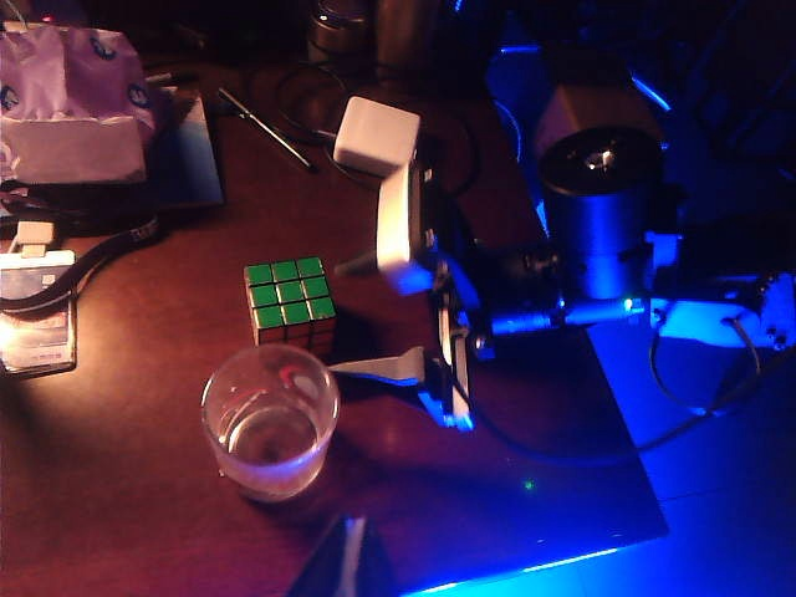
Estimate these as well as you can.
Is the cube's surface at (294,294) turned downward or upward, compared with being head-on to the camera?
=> upward
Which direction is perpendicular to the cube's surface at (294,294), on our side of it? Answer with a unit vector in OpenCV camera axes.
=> (0.16, -0.54, -0.83)
